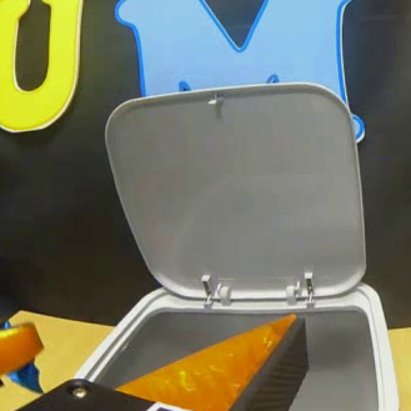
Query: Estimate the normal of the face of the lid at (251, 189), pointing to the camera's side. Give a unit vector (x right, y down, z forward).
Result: [-0.27, 0.42, -0.86]
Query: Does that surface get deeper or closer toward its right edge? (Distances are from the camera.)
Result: Closer
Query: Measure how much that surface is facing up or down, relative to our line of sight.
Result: 23° down
